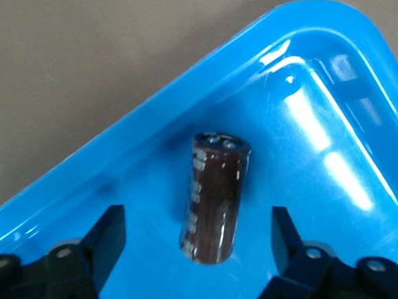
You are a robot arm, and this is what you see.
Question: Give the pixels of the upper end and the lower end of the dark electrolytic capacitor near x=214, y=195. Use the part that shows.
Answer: x=224, y=134 and x=202, y=263

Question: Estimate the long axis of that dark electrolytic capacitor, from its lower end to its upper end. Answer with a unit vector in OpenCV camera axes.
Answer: x=0.14, y=-0.93, z=-0.34

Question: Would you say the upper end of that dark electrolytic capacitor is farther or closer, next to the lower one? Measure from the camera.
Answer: closer

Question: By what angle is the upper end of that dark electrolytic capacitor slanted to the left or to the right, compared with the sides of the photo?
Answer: to the right by 9 degrees

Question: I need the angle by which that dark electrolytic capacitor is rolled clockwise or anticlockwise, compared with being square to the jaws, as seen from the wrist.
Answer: clockwise by 10 degrees

